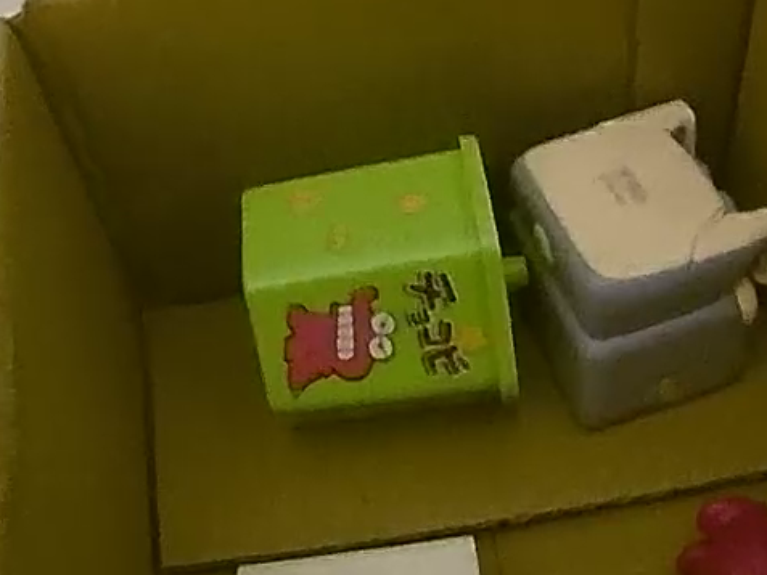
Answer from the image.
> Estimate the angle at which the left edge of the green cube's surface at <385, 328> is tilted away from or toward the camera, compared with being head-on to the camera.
away by 1°
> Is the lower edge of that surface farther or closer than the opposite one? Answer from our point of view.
farther
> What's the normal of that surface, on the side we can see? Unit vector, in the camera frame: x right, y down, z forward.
(-0.02, 0.32, -0.95)
